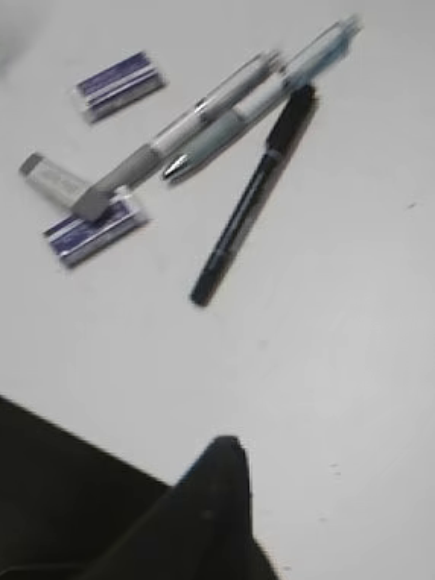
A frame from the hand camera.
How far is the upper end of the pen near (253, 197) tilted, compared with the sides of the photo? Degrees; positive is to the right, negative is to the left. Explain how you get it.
Ends: upper (309, 86); lower (198, 305)
Result: 27

